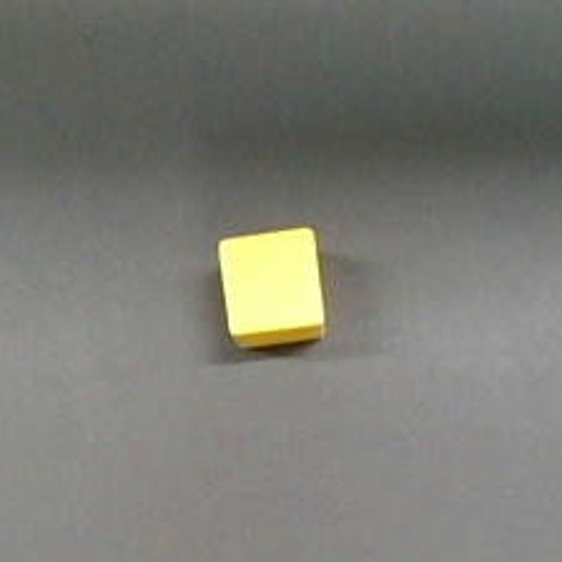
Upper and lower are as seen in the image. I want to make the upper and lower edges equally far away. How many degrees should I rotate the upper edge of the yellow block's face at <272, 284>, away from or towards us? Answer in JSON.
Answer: {"turn": "towards", "degrees": 12}
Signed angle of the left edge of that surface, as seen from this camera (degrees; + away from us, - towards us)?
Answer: 2
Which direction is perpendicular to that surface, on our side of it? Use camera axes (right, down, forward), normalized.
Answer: x=-0.03, y=-0.21, z=-0.98
